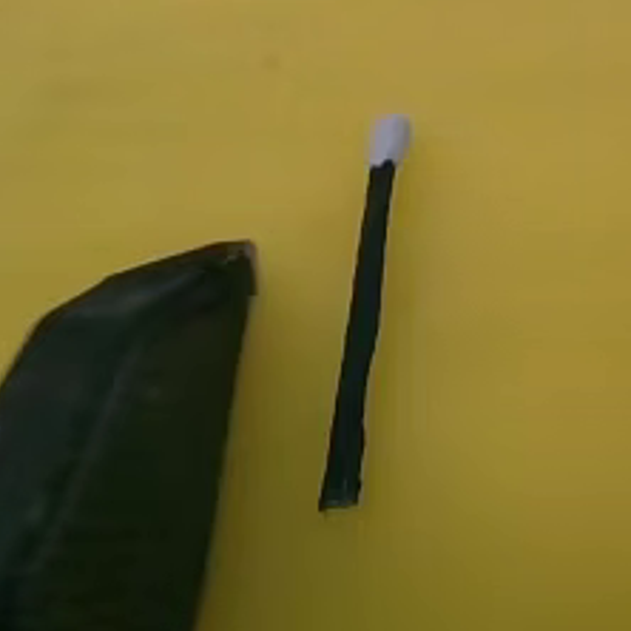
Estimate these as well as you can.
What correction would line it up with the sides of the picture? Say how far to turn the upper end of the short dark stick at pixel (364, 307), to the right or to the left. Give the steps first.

Ends: upper (390, 113); lower (338, 511)
Result: turn it left by 7 degrees

